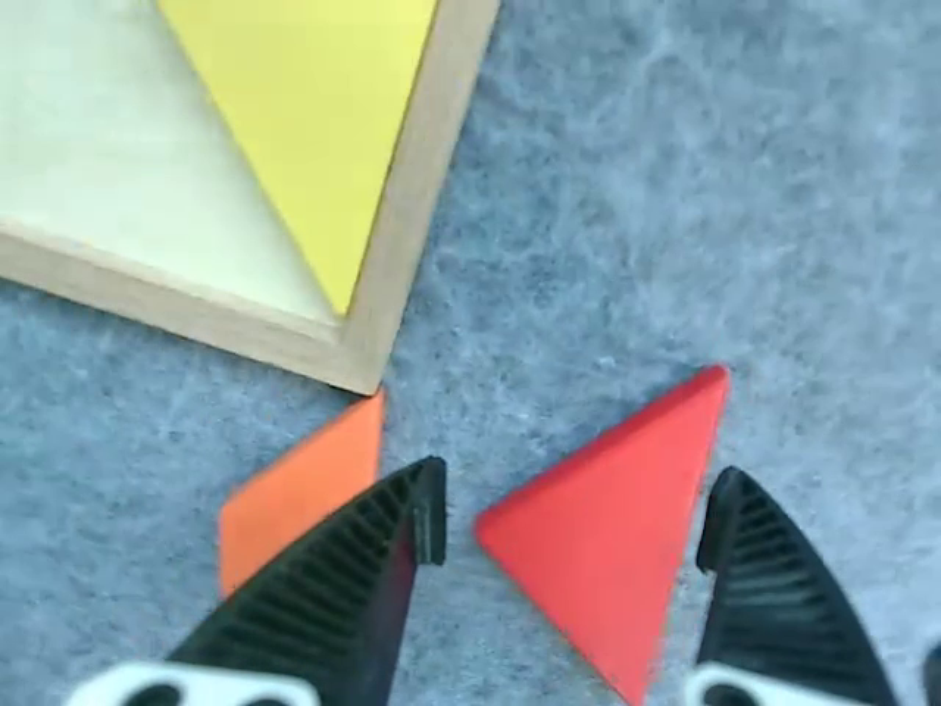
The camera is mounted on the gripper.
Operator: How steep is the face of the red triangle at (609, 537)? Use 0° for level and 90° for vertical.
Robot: 3°
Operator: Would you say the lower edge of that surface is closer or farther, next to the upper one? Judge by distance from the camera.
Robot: farther
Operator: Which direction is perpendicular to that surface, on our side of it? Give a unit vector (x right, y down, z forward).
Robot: x=-0.09, y=0.32, z=-0.94
